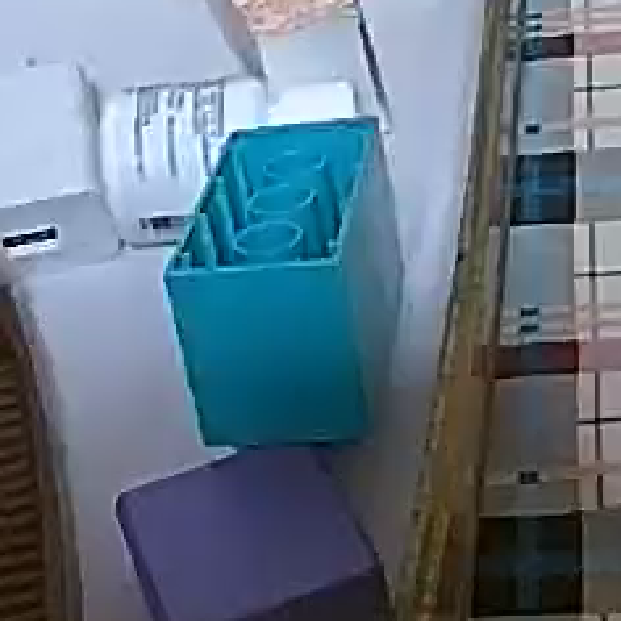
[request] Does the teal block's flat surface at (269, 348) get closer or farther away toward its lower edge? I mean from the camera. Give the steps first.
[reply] Normal (right, down, forward): [-0.10, 0.51, -0.85]
Result: Farther away
